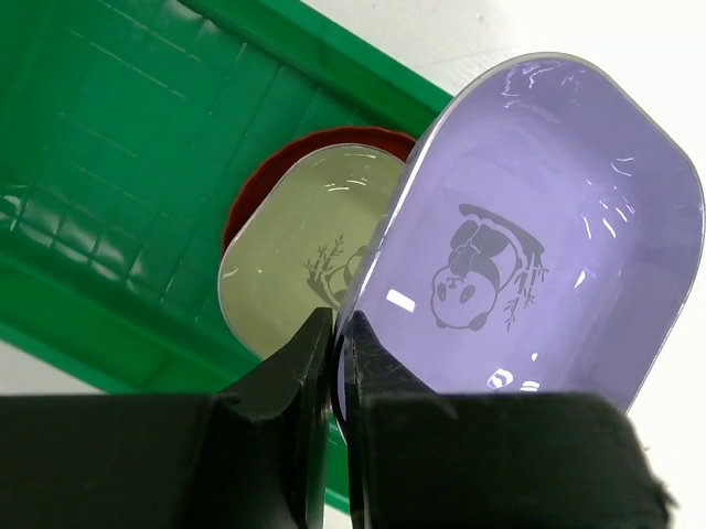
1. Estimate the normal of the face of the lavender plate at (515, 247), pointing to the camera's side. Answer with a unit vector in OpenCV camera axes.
(0.21, 0.22, -0.95)
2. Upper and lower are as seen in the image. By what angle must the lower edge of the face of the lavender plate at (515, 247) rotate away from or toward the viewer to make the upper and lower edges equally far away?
turn it 13° toward the viewer
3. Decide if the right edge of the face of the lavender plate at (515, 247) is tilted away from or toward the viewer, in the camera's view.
away
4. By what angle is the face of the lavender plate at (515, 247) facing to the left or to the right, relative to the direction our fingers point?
16° right
